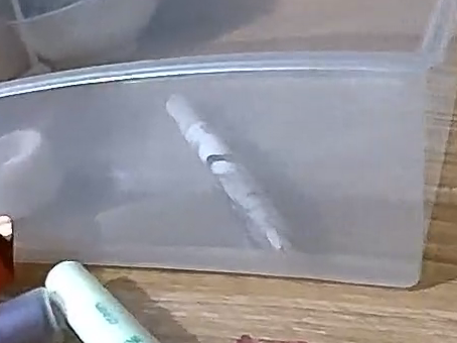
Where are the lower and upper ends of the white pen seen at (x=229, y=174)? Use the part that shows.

(x=288, y=252) and (x=170, y=96)

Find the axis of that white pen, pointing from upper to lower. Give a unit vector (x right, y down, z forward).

[0.56, 0.74, 0.37]

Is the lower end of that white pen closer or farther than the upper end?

Farther

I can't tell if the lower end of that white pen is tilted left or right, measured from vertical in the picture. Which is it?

Right

